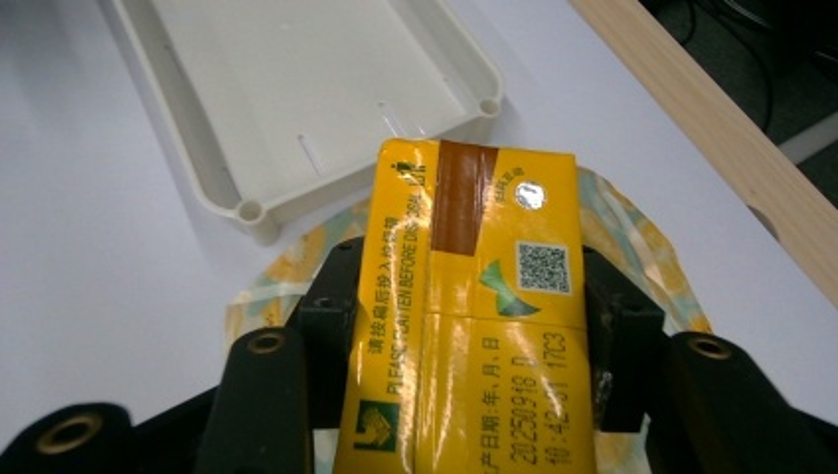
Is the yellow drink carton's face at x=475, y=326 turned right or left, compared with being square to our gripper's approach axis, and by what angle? 0 degrees
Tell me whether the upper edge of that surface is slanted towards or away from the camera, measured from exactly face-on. Away
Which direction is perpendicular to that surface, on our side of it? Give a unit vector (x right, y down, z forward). x=0.01, y=-0.41, z=-0.91
